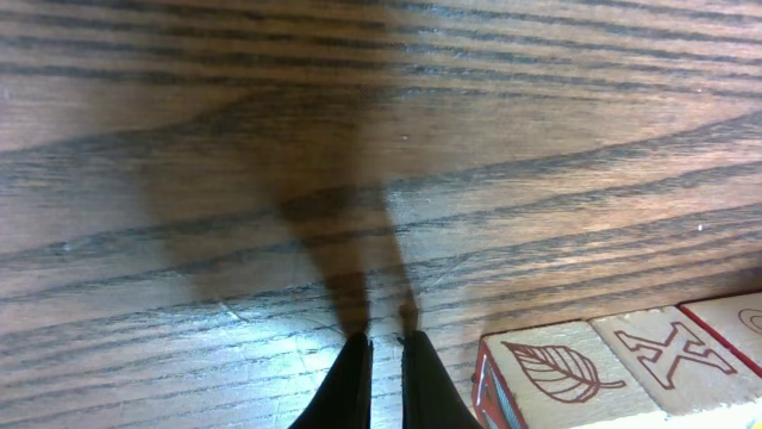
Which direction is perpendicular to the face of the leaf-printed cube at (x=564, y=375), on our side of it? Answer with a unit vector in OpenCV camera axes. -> x=-0.04, y=-0.87, z=-0.49
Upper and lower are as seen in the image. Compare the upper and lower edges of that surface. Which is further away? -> the upper edge
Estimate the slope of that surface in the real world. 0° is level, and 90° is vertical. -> 89°
